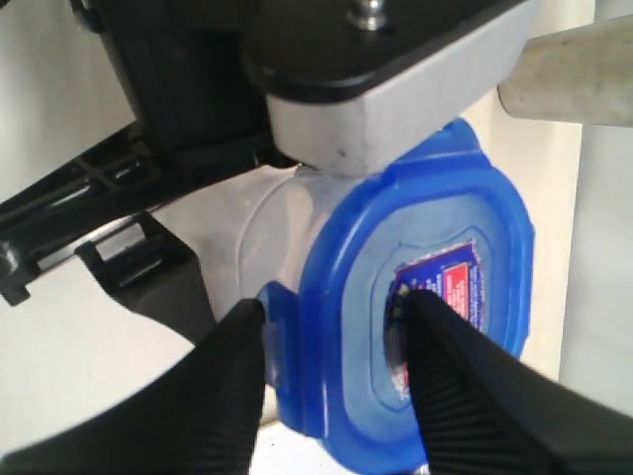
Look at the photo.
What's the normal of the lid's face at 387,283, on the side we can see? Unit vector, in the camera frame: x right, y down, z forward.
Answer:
[0.61, 0.22, -0.76]
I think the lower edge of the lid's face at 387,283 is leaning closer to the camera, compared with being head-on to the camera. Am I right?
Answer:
No.
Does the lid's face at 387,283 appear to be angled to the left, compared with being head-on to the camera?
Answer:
No.
